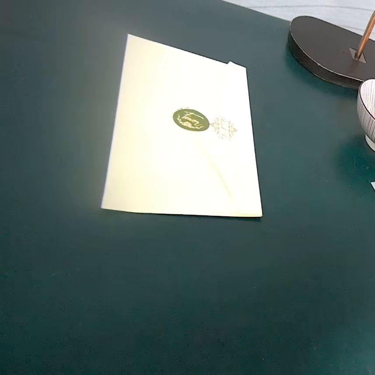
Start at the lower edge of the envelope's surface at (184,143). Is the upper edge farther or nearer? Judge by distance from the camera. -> Farther
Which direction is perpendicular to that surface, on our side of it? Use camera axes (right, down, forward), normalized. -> [-0.01, -0.65, -0.76]
